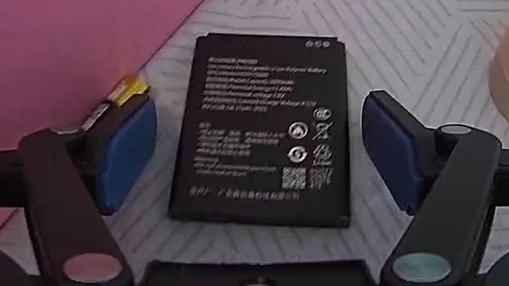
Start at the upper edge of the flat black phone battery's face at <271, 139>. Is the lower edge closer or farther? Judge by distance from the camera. closer
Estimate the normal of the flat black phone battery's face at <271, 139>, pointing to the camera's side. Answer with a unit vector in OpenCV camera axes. (-0.01, -0.45, -0.90)
